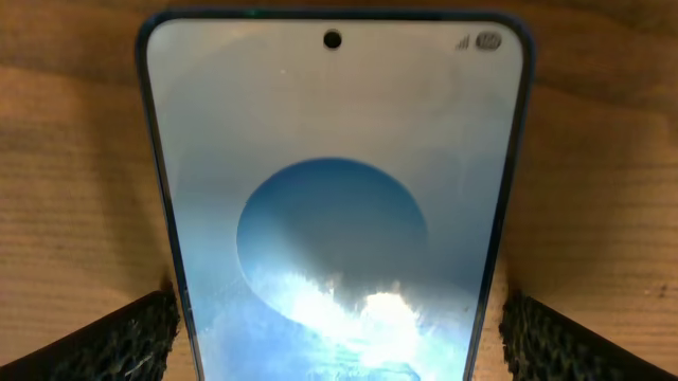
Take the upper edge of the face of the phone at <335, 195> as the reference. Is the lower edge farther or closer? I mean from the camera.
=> Farther.
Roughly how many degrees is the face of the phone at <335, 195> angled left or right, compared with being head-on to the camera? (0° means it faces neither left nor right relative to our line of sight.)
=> 1° left.
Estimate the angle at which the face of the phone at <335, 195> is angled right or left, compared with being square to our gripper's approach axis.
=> 0°.
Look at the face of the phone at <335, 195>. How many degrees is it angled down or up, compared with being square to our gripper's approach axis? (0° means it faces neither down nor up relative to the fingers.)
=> 6° up.
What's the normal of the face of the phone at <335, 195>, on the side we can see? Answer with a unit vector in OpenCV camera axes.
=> x=0.00, y=0.34, z=-0.94
